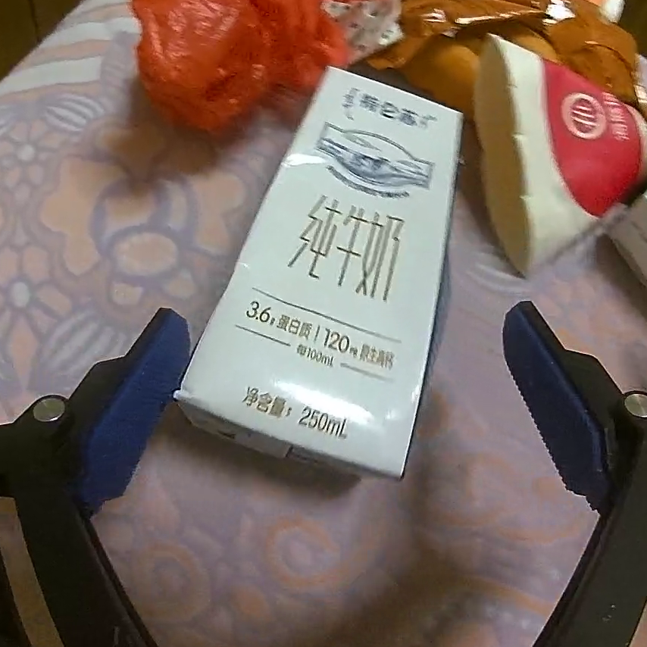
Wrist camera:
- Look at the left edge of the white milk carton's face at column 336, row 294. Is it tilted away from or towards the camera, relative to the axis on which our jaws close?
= towards
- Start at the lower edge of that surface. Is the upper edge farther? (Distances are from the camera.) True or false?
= true
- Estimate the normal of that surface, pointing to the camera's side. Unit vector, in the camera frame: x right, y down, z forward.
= (0.15, -0.37, -0.92)
